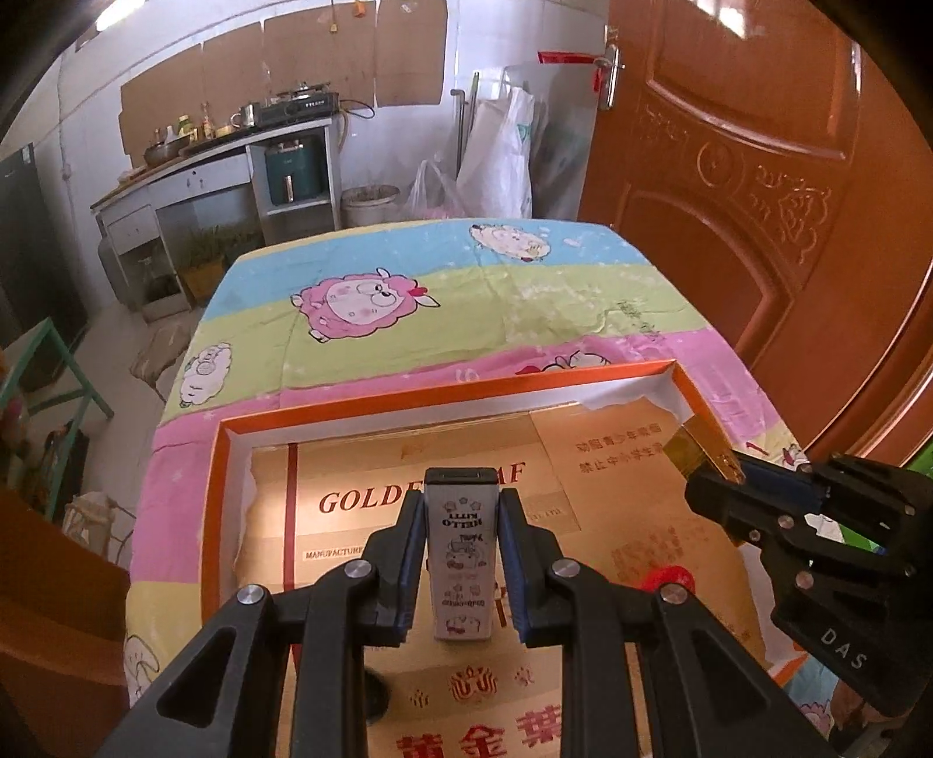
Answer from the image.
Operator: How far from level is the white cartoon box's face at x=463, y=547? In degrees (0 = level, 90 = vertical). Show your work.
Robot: Normal (right, down, forward): [-0.02, 0.13, -0.99]
Up: [0.05, -0.70, -0.72]
Result: 52°.
